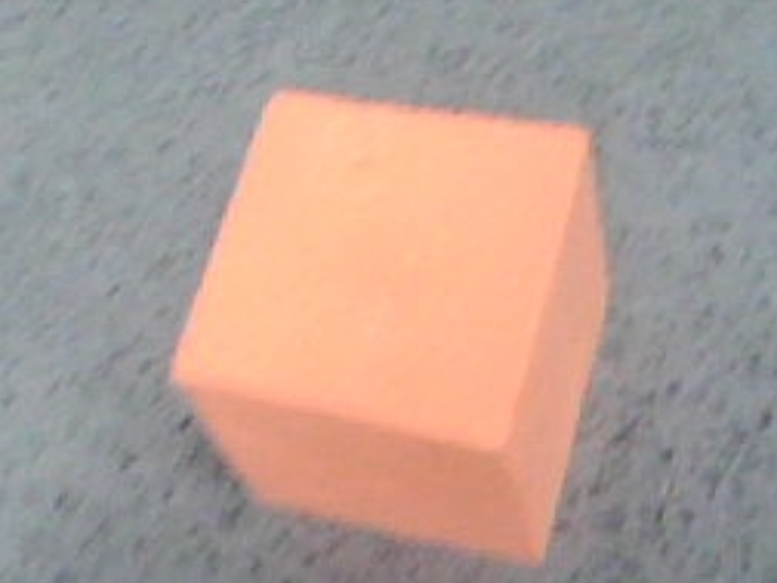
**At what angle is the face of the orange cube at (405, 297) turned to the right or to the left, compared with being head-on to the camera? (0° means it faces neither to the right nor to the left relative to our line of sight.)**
11° left.

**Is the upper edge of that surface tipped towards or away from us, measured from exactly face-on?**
Away.

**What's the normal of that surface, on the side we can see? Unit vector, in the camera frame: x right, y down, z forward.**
x=-0.18, y=-0.47, z=-0.87

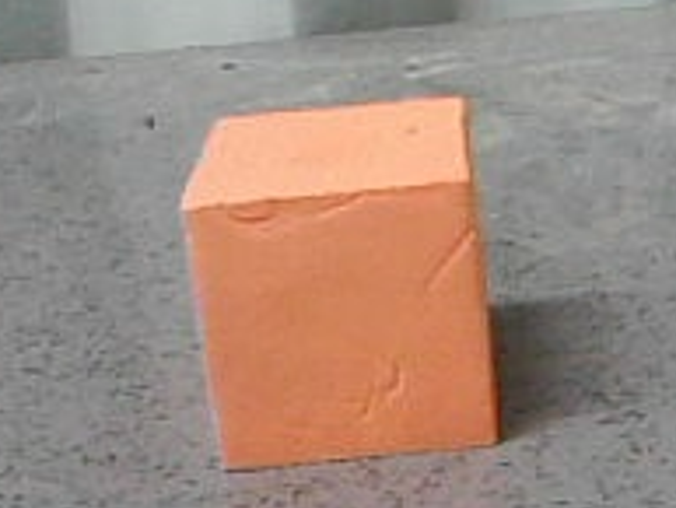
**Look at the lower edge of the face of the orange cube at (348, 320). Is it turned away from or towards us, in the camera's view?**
Away.

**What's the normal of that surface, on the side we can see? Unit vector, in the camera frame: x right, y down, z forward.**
x=-0.04, y=0.35, z=-0.94

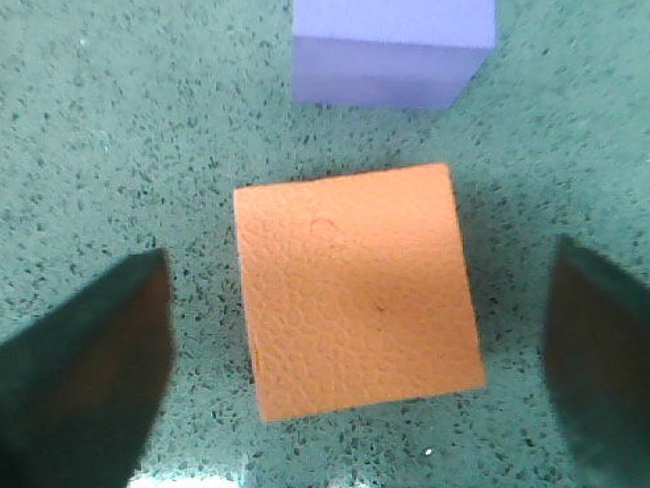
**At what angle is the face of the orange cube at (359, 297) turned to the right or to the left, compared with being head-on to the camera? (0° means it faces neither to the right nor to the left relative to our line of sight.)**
6° right.

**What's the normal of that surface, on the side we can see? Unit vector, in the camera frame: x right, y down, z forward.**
x=0.06, y=-0.12, z=-0.99

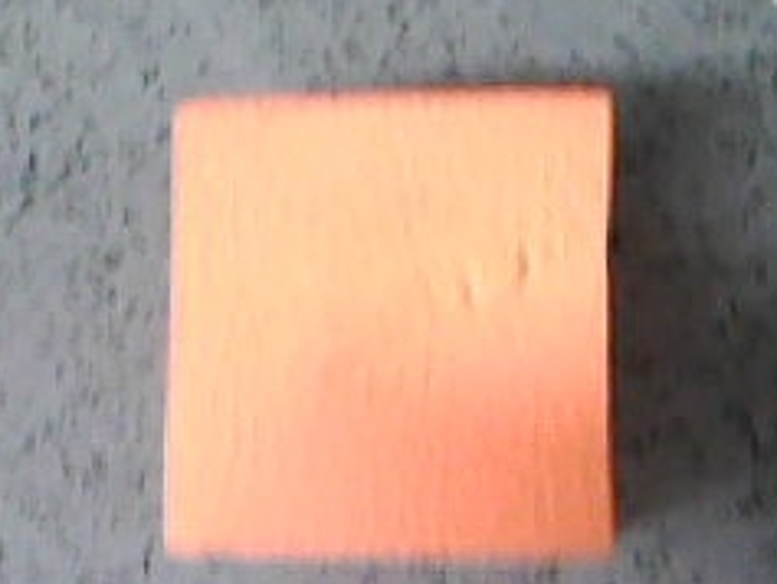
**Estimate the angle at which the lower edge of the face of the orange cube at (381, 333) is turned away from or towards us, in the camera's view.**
6° towards.

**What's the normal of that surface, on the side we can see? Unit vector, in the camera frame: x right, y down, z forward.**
x=-0.09, y=-0.13, z=-0.99

